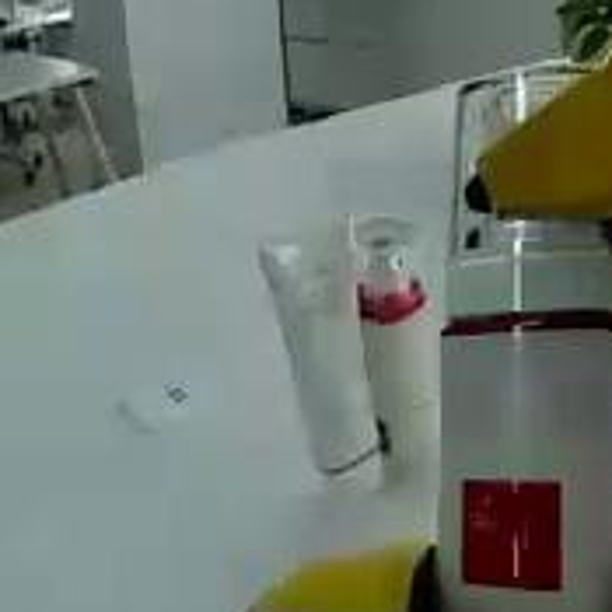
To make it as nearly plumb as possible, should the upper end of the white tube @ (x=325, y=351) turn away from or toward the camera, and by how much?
Turn it toward the camera by 3 degrees

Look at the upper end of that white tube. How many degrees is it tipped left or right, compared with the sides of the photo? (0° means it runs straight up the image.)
Left by 11 degrees

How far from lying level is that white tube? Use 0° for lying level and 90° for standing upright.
87 degrees

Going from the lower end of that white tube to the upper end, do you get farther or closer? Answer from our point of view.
Closer

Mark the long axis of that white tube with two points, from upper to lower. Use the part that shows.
(x=305, y=231) and (x=350, y=470)

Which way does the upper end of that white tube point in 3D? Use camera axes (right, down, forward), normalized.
[-0.16, -0.89, -0.42]

